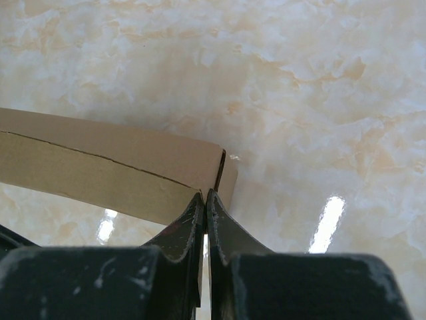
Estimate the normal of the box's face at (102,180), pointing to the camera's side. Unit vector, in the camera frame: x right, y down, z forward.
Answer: [-0.14, 0.10, -0.99]
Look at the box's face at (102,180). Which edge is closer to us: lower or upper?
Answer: Upper.
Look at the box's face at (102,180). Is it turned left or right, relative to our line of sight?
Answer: Left.
